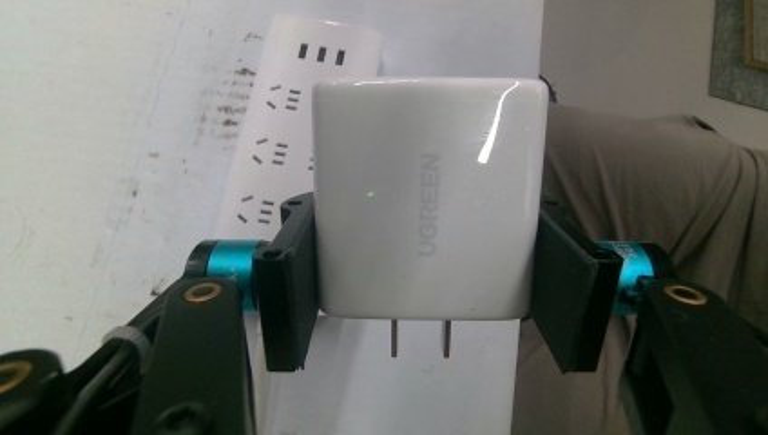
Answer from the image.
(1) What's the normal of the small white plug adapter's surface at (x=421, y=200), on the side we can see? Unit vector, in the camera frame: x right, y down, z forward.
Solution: (-0.04, 0.21, -0.98)
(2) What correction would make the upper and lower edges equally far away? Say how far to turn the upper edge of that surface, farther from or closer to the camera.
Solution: turn it farther from the camera by 9 deg
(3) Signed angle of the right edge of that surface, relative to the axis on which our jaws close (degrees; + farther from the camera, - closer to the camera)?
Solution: -2
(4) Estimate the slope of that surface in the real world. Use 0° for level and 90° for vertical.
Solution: 25 deg
